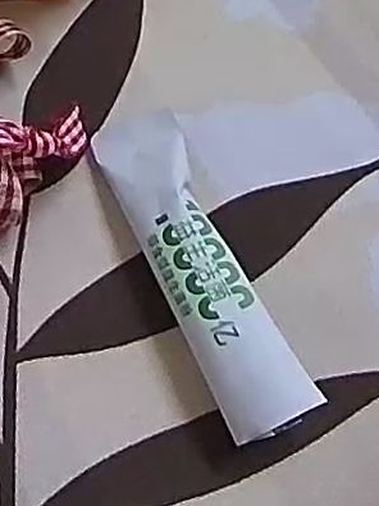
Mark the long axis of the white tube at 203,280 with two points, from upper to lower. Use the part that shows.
123,125 and 290,429
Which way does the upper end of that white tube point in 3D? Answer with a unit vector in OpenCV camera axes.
(-0.40, -0.81, 0.42)
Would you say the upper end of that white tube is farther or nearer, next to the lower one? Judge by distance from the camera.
Farther.
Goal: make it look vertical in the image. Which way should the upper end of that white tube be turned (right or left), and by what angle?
Turn it right by 29°.
